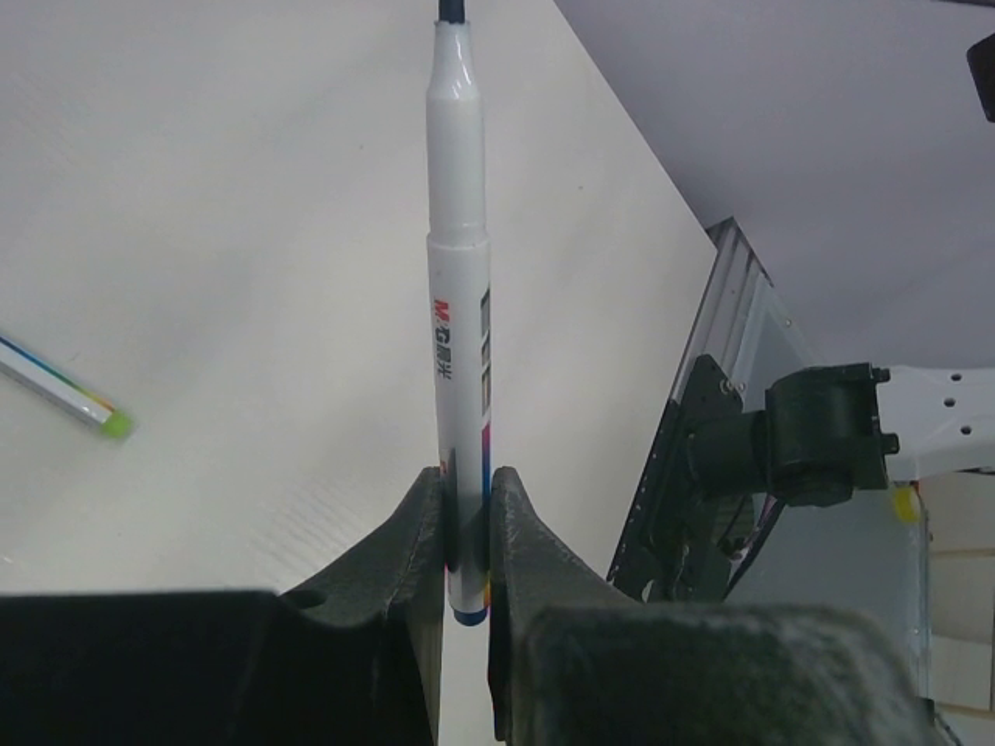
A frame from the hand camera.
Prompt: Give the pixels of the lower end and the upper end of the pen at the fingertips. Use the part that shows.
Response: 469,625 and 450,0

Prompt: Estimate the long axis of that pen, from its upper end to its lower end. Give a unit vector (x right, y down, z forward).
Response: [0.00, 0.87, 0.50]

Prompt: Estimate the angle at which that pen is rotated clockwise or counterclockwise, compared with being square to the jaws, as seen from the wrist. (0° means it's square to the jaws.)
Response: 0°

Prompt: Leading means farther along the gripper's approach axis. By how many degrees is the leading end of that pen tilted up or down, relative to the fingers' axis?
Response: up by 73°

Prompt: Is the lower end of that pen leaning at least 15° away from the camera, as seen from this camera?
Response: yes

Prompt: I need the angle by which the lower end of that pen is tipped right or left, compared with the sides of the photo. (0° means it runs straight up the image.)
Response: right by 2°

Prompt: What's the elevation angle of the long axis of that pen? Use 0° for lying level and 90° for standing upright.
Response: 34°

